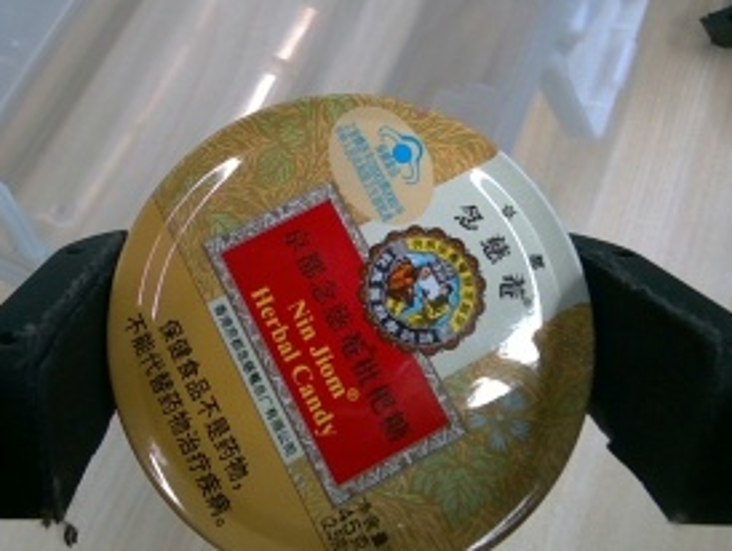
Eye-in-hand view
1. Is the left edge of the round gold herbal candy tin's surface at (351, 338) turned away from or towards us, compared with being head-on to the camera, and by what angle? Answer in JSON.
{"direction": "towards", "degrees": 5}
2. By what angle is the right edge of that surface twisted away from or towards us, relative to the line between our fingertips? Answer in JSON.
{"direction": "towards", "degrees": 1}
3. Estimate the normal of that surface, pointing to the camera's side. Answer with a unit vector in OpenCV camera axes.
[0.11, -0.06, -0.99]
